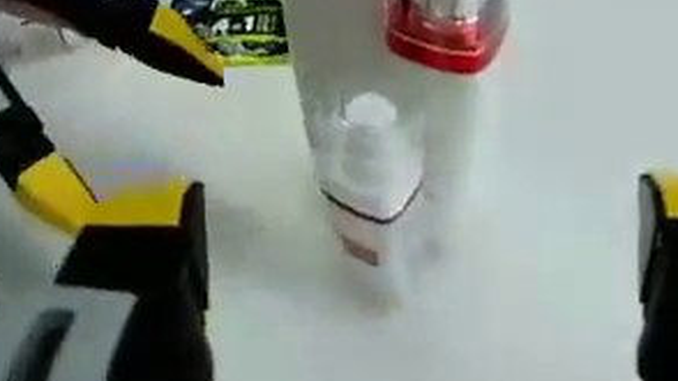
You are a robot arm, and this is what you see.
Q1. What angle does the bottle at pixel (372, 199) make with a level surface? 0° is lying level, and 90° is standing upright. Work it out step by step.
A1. Ends: upper (362, 93); lower (385, 304)
Axis, lower to upper (right, down, forward): x=-0.10, y=-0.67, z=-0.73
Up: x=-0.08, y=-0.56, z=-0.82
Result: 82°

